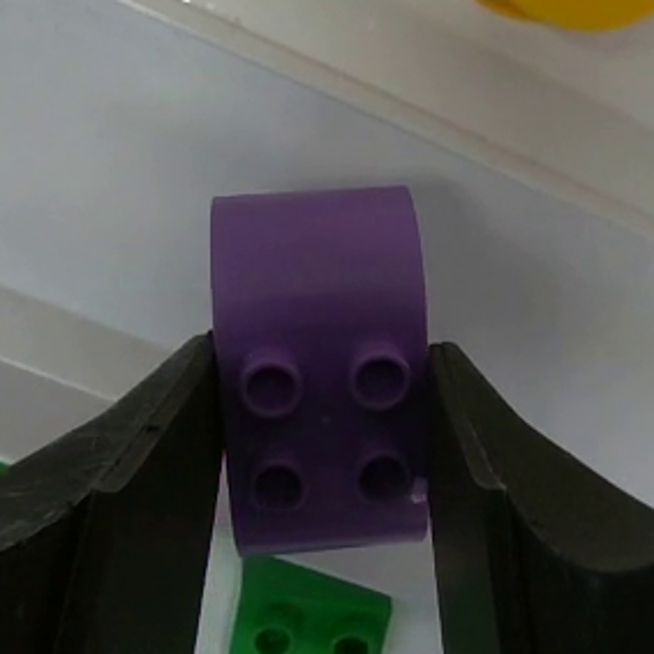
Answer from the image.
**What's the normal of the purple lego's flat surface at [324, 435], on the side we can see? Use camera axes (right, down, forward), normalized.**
x=0.04, y=0.28, z=-0.96

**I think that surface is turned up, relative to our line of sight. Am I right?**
no

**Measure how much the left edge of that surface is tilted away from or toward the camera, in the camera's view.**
toward the camera by 3°

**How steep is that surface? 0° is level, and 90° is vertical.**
5°

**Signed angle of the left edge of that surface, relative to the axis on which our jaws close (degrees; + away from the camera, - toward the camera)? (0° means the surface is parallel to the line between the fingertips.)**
-5

